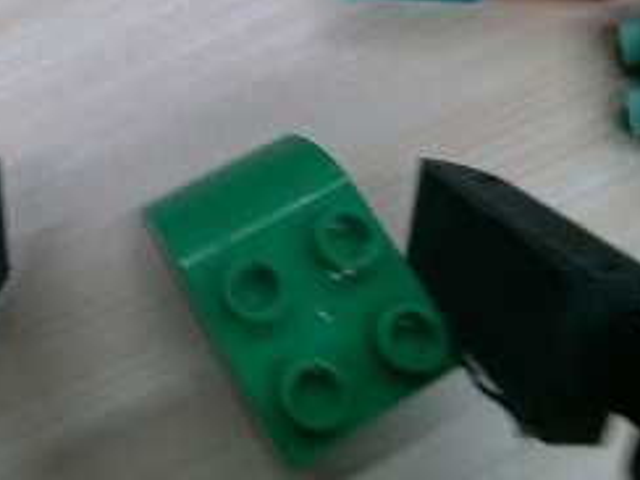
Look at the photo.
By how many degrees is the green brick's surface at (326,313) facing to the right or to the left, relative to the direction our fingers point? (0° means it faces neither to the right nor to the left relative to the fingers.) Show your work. Normal (right, down, forward): x=0.27, y=-0.15, z=-0.95
Fingers: x=-0.26, y=-0.42, z=0.87
Result: 0°
